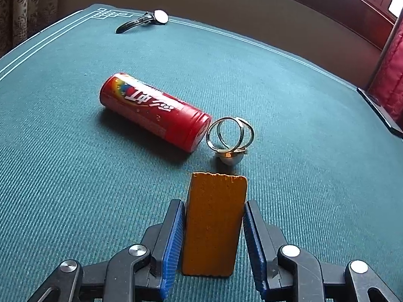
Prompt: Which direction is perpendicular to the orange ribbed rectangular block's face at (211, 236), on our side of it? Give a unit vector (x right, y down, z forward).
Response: x=0.07, y=0.13, z=-0.99

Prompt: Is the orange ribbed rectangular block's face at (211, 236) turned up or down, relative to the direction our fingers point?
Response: up

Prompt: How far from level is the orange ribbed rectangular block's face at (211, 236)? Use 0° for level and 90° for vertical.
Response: 51 degrees

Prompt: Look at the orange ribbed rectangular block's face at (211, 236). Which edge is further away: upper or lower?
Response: the lower edge

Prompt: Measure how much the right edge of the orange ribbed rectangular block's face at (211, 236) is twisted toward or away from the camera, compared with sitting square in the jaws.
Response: 6 degrees away from the camera

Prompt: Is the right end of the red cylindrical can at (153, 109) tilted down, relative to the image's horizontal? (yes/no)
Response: yes

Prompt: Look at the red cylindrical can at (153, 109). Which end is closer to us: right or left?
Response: the right end

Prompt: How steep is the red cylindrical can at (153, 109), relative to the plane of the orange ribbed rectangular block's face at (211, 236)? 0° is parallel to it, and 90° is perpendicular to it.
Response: 15 degrees

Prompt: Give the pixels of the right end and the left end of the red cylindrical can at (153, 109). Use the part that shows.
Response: (204, 136) and (104, 82)

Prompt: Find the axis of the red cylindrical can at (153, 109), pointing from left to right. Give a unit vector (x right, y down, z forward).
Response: x=0.87, y=0.48, z=-0.13

